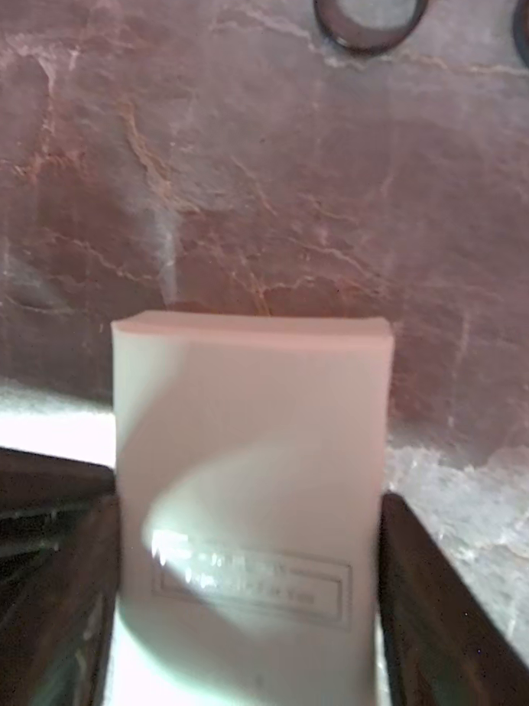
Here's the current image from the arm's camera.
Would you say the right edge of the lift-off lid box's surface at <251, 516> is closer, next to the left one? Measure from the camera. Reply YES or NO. YES
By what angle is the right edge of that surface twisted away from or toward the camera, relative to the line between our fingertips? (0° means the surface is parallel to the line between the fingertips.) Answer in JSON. {"direction": "toward", "degrees": 11}
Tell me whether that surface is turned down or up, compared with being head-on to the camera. down
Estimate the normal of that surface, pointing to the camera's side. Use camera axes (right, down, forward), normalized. (-0.15, 0.19, -0.97)
